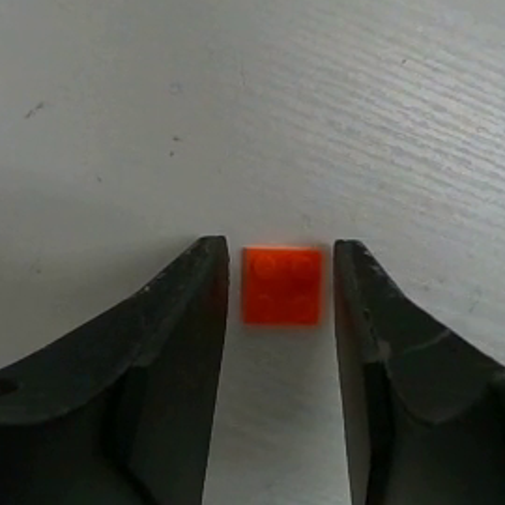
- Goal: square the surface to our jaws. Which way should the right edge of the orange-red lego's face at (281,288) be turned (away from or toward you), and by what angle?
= turn it toward me by 8°
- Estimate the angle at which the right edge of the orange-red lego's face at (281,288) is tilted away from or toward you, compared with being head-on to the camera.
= away from me by 4°
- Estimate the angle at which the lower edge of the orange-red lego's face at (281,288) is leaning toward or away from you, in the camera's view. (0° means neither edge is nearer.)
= away from me by 7°
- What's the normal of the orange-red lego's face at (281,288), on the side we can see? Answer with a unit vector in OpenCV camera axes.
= (0.04, 0.08, -1.00)
